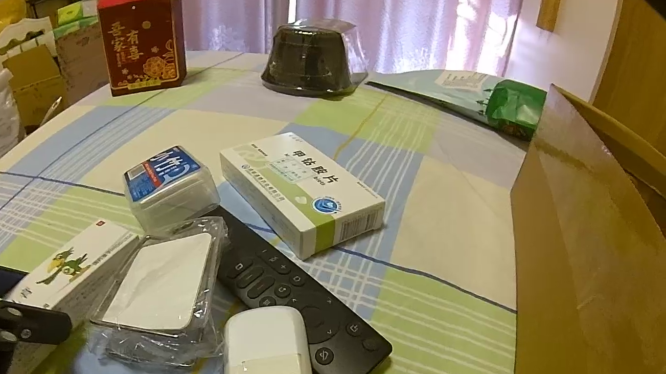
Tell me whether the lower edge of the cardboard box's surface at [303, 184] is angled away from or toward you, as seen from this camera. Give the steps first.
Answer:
Normal (right, down, forward): [0.11, -0.82, -0.56]
Result: Toward me
